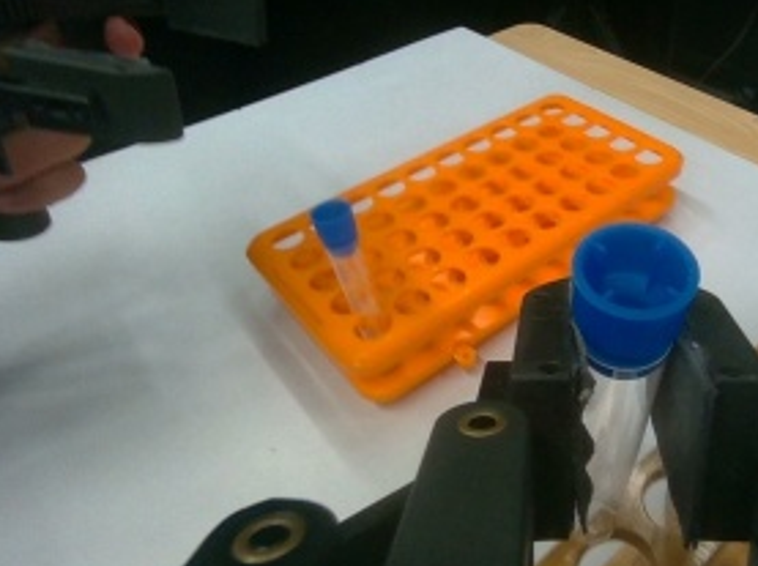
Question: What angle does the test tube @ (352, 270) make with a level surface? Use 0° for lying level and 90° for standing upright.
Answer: 84°

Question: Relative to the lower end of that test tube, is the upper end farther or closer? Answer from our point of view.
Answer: closer

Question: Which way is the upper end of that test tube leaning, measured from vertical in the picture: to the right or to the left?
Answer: left

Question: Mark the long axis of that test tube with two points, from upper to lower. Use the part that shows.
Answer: (325, 201) and (377, 337)

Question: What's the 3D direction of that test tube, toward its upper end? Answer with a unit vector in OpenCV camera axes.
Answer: x=-0.21, y=-0.64, z=-0.74

